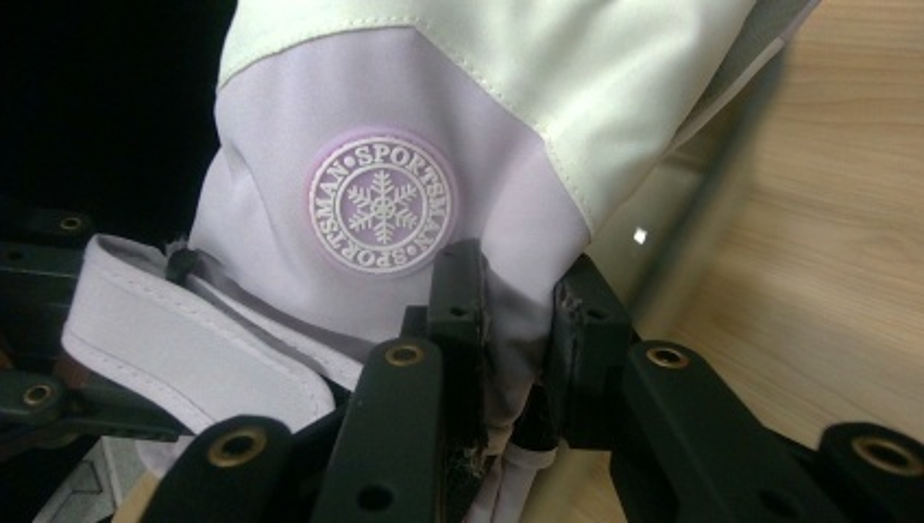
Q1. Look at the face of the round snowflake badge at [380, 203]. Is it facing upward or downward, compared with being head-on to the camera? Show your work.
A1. Normal (right, down, forward): x=0.07, y=0.37, z=-0.93
Result: down

